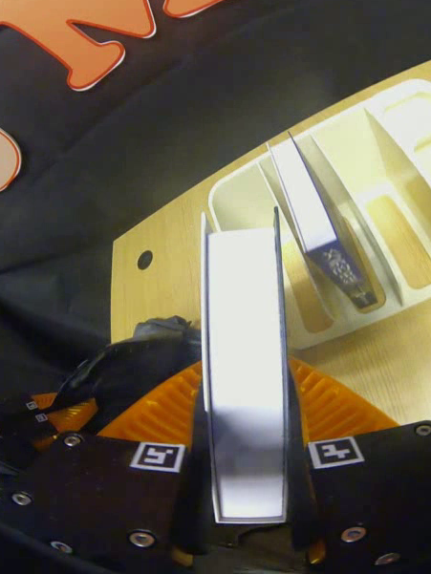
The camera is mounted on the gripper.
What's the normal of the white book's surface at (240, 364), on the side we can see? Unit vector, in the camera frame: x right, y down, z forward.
x=-0.17, y=-0.21, z=-0.96

